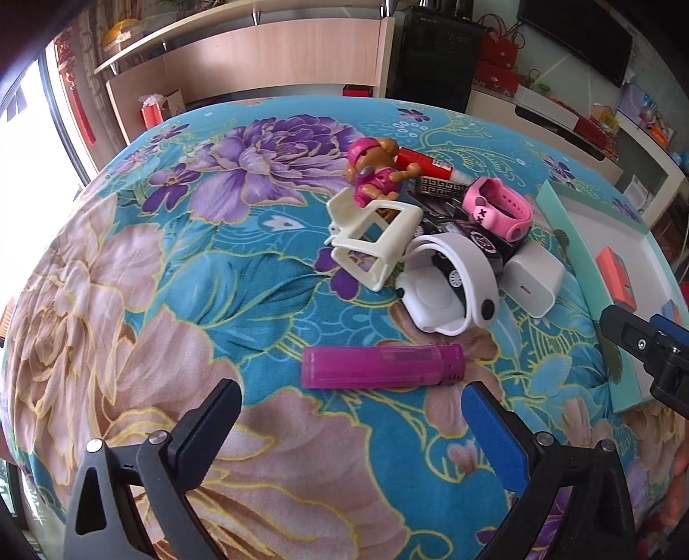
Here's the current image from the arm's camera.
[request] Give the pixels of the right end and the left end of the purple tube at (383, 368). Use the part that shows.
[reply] (464, 365) and (302, 366)
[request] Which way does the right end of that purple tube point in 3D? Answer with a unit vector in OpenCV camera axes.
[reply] [0.99, 0.05, 0.10]
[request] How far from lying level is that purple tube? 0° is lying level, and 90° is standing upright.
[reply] 4°
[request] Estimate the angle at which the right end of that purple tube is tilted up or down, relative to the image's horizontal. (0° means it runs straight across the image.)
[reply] up by 1°
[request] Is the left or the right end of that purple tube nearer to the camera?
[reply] left
